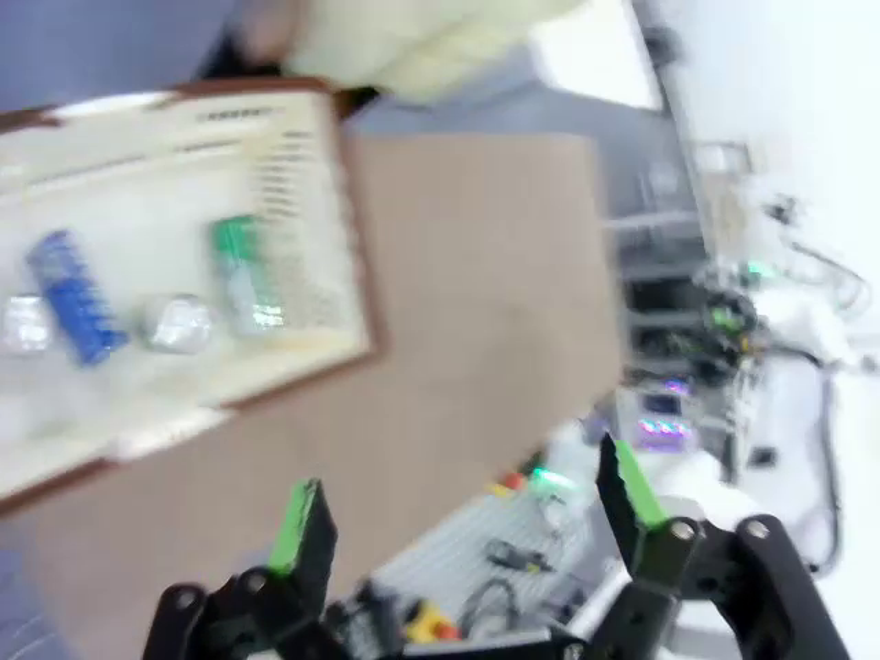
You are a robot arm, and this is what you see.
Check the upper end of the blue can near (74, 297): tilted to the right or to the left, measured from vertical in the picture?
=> left
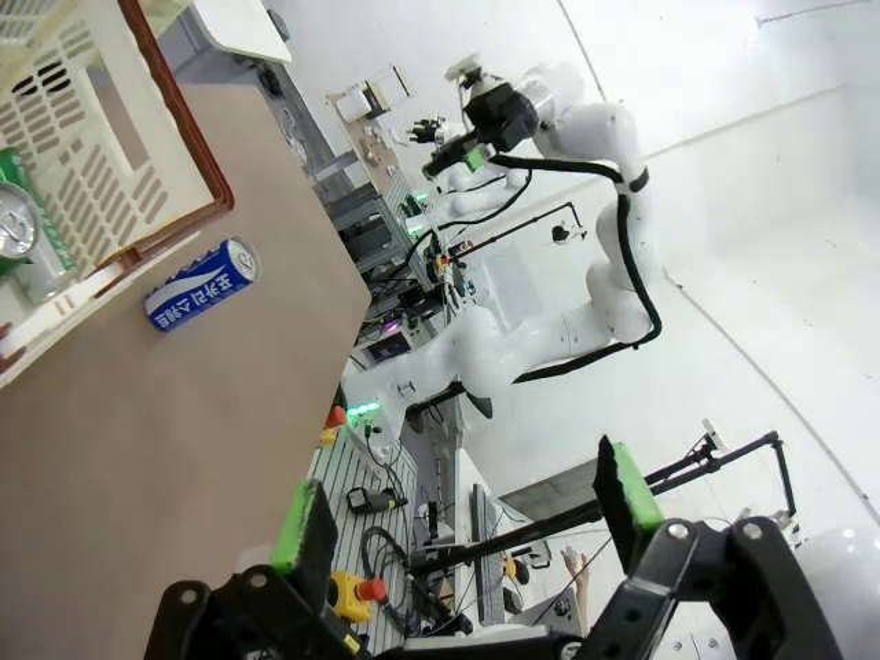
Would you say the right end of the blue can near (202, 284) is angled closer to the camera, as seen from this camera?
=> yes
